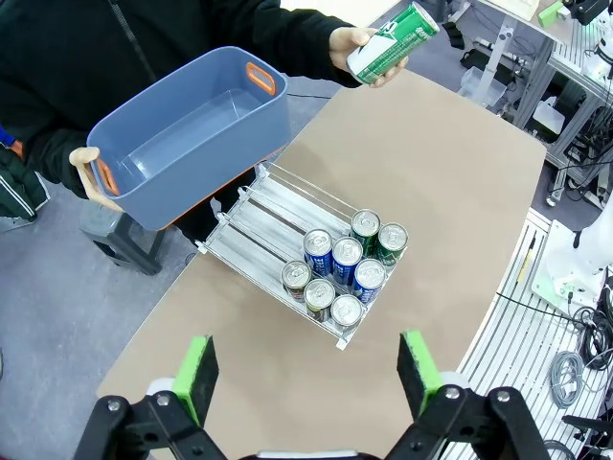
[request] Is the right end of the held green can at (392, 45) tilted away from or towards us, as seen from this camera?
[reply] Towards
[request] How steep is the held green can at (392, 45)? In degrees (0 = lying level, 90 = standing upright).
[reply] 46°
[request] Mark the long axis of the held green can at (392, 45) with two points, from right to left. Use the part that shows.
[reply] (429, 15) and (355, 78)
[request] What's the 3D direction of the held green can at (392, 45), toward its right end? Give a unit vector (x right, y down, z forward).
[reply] x=0.63, y=-0.43, z=-0.65
